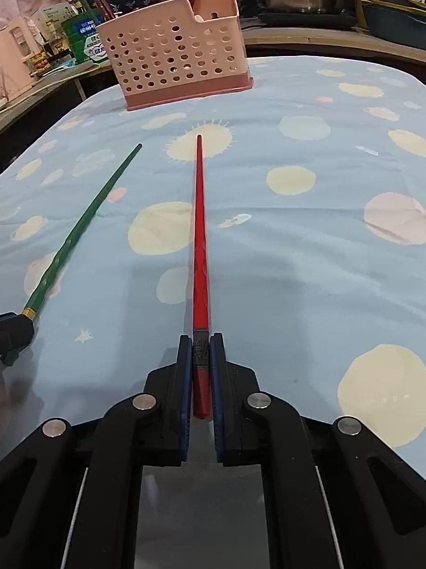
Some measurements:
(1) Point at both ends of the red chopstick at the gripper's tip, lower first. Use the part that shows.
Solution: (202, 419) and (199, 134)
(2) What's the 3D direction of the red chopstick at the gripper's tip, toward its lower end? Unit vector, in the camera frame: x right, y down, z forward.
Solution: [0.04, 0.78, -0.62]
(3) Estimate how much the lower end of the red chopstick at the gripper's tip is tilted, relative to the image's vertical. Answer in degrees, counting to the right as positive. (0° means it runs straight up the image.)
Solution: 1
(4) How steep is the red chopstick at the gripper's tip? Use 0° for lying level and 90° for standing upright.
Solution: 4 degrees
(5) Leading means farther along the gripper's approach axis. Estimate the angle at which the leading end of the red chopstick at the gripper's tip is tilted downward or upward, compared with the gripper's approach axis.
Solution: Up by 34 degrees
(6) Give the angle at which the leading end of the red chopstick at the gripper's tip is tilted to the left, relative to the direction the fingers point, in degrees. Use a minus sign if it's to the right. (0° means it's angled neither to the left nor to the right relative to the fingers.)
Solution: 1
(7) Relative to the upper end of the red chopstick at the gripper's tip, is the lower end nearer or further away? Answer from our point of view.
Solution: Nearer
